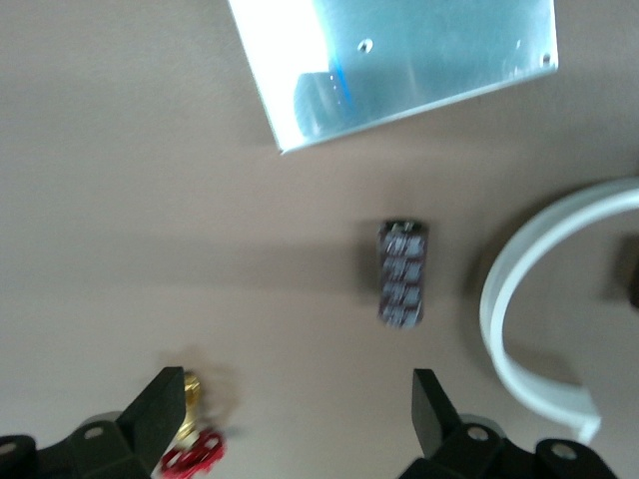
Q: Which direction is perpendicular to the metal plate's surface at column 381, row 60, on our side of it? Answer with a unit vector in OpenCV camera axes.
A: [-0.09, 0.40, -0.91]
